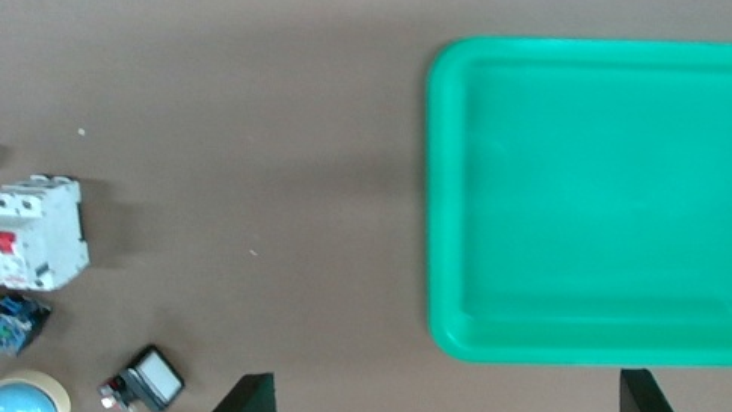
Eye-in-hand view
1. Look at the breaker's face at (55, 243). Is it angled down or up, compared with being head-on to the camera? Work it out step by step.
Normal (right, down, forward): (0.98, 0.08, -0.16)
Result: down
